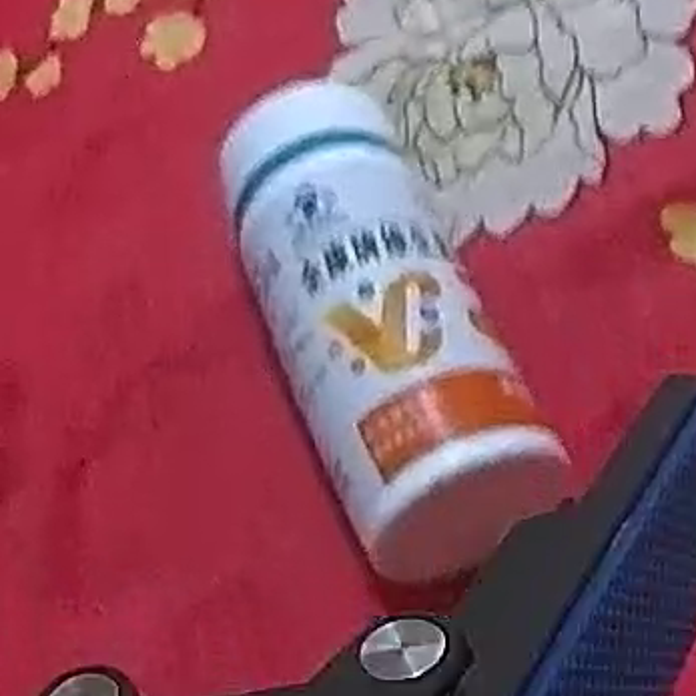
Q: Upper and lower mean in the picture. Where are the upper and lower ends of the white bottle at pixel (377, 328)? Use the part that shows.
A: (285, 87) and (489, 560)
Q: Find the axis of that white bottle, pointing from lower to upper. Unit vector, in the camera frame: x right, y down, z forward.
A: [-0.33, -0.78, 0.53]
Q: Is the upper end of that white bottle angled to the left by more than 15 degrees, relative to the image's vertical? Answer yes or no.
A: Yes
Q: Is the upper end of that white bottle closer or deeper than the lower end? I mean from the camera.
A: Deeper
